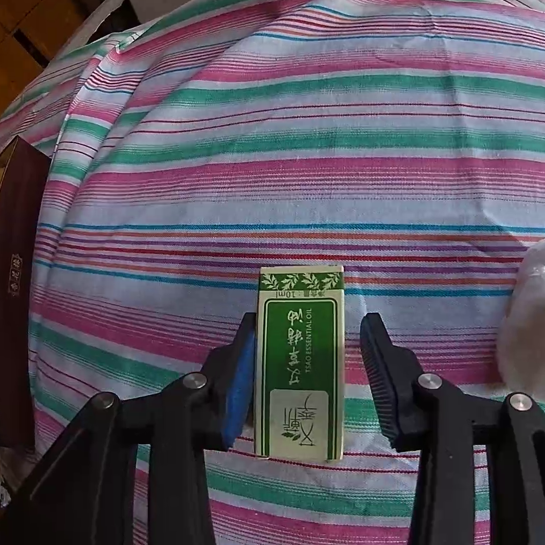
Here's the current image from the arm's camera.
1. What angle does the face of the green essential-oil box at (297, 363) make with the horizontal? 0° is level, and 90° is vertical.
5 degrees
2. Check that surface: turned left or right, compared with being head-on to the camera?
left
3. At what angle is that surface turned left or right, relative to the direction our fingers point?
left by 8 degrees
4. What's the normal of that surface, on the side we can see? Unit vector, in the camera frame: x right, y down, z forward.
[-0.21, -0.28, -0.94]
